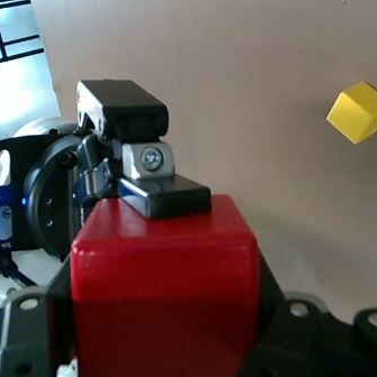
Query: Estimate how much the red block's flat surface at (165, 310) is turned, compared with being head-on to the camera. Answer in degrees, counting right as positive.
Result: -3
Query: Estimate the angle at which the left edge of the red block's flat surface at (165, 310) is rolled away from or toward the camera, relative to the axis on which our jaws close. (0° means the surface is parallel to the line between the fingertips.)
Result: toward by 1°
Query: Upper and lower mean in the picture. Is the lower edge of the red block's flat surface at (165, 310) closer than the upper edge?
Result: no
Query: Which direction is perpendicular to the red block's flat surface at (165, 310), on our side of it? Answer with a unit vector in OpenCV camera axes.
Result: (0.00, 0.18, -0.98)
